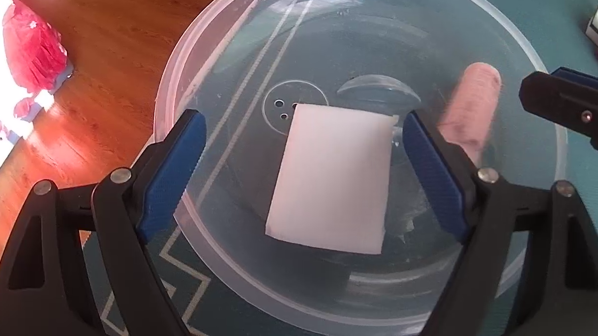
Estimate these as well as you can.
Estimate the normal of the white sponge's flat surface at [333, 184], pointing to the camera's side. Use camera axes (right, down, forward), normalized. (0.01, -0.26, -0.97)
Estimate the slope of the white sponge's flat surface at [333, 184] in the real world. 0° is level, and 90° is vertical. 3°
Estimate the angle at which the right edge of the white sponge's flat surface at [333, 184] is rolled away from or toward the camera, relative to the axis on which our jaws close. away from the camera by 1°
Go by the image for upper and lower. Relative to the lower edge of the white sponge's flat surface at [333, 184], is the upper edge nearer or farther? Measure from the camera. farther
